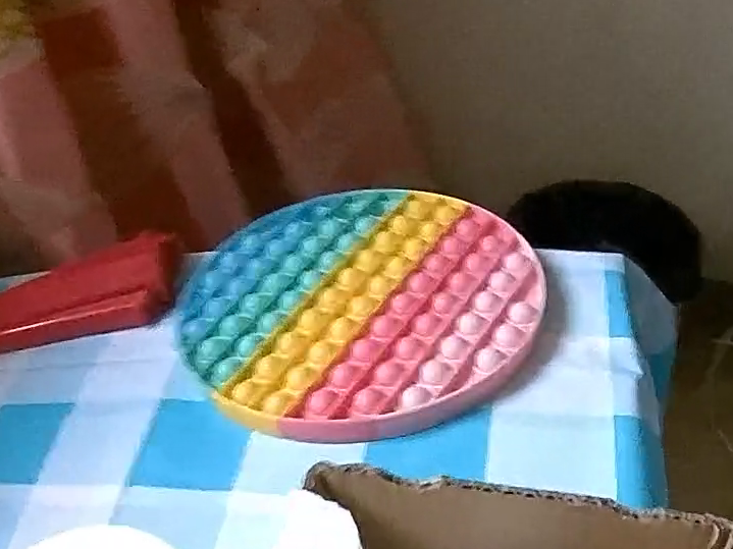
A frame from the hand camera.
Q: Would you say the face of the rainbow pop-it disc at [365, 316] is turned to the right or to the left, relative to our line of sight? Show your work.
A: Normal (right, down, forward): (-0.13, -0.78, -0.61)
Result: to the left
